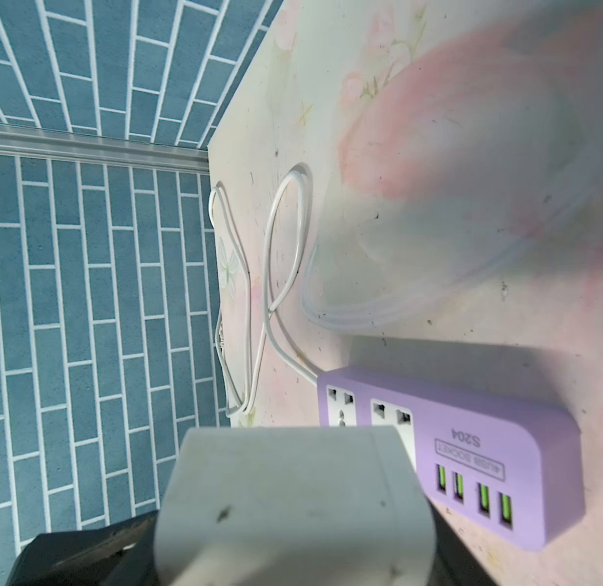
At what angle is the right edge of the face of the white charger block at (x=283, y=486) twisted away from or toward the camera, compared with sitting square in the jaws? 0°.
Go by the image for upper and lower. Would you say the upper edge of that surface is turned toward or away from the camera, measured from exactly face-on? Away.
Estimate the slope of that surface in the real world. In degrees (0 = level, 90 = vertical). 78°.
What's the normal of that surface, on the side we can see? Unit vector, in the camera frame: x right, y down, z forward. x=0.02, y=-0.85, z=-0.52
